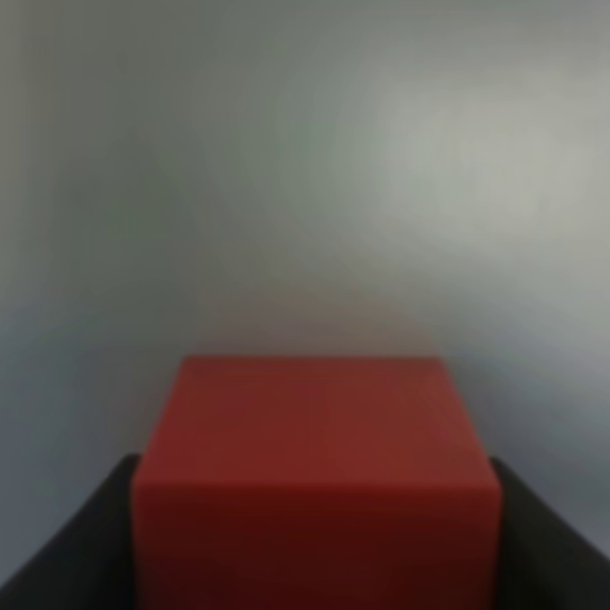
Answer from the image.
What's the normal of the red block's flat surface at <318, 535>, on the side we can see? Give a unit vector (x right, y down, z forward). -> (0.04, 0.22, -0.98)
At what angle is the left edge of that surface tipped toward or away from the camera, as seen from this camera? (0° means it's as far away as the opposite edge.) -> toward the camera by 3°
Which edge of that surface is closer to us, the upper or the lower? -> the upper edge
